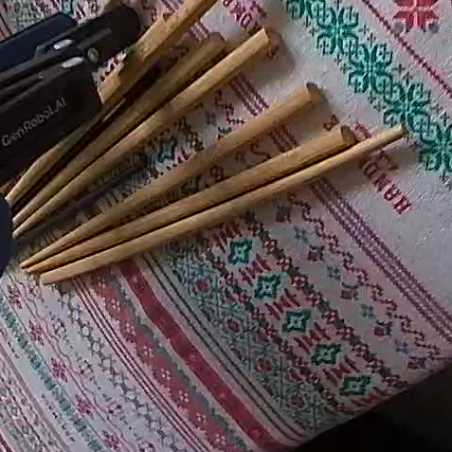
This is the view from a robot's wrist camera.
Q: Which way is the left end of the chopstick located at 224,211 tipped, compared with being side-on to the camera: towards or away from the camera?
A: away from the camera
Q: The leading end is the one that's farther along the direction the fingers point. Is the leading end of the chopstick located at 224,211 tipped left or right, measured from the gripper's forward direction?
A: left
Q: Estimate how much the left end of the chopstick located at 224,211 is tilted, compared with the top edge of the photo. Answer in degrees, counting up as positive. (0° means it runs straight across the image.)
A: -23
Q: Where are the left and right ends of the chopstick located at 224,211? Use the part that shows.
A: 41,280 and 403,129
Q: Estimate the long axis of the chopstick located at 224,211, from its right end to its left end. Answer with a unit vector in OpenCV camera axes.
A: x=-0.72, y=0.29, z=0.63
